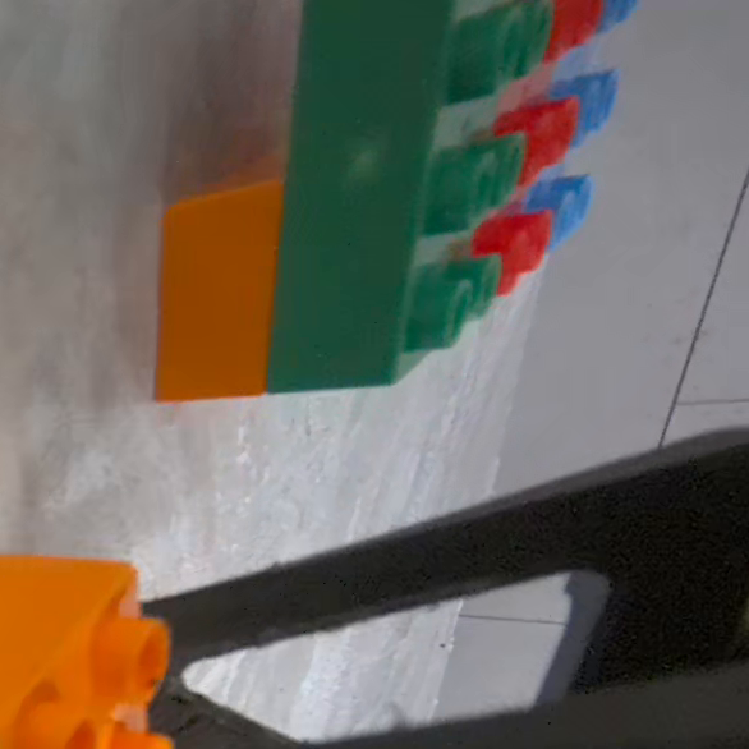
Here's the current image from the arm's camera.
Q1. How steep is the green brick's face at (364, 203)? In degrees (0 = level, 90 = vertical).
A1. 86 degrees

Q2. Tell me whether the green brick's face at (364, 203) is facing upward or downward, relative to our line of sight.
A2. Downward

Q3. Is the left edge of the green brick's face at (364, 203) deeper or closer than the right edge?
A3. Deeper

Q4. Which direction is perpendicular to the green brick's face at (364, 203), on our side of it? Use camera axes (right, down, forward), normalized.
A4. x=-0.19, y=0.28, z=-0.94

